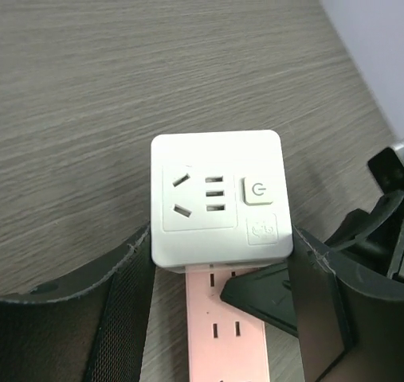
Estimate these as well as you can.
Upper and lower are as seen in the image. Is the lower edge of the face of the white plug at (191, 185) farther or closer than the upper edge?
Closer
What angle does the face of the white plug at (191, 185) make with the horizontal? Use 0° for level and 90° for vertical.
27 degrees
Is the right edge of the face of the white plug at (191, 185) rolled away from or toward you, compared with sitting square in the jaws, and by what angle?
2 degrees away
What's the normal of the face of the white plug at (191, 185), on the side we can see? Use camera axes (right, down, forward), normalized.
(-0.04, -0.28, -0.96)
